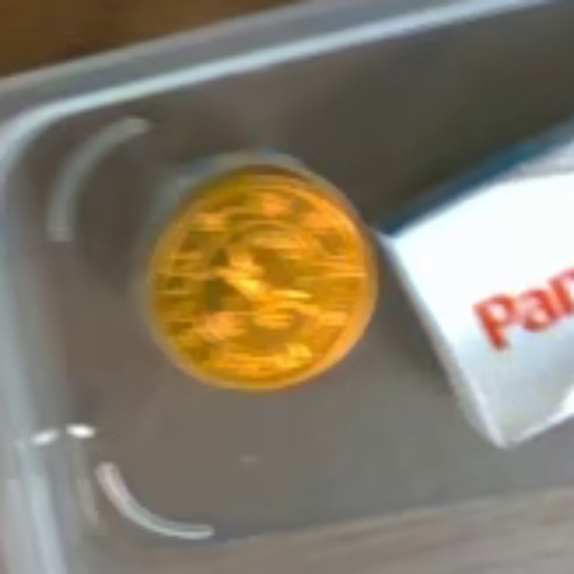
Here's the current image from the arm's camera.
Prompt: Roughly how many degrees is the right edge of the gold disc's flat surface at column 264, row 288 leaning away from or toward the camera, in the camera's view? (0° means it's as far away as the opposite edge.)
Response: 6° away

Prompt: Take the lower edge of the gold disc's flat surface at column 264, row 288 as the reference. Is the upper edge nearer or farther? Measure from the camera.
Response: nearer

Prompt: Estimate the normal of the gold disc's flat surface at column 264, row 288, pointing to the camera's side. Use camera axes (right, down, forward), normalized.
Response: [0.12, 0.22, -0.97]

